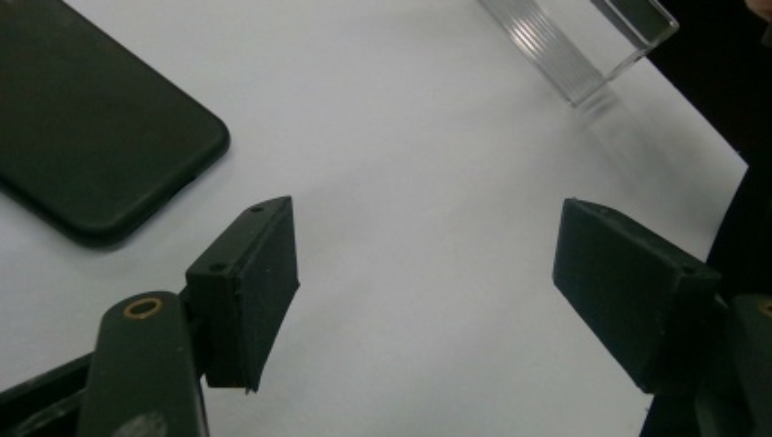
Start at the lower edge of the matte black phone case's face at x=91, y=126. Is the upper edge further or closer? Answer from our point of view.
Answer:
further
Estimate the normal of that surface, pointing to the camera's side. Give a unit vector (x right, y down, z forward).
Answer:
[0.42, -0.43, -0.80]
